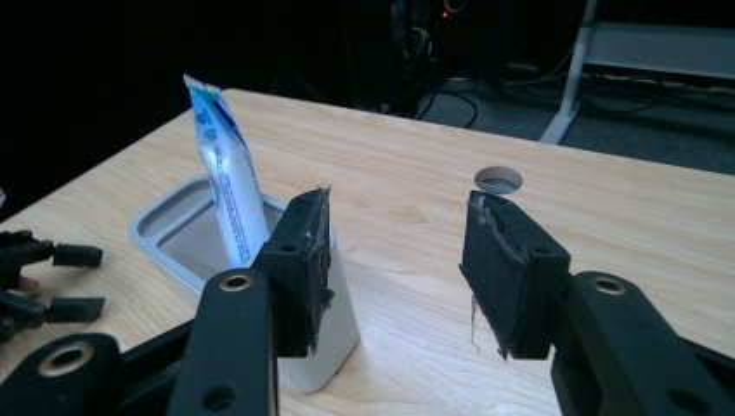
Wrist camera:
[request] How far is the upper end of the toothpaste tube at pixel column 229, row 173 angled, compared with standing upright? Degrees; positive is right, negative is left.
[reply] 11
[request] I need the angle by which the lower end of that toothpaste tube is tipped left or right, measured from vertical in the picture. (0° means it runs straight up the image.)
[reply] right by 16 deg
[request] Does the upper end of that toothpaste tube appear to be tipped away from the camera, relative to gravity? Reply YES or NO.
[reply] YES
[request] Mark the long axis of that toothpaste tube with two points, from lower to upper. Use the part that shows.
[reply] column 256, row 263 and column 200, row 74
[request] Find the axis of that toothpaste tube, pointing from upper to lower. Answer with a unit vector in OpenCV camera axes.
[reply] x=0.22, y=0.96, z=0.18
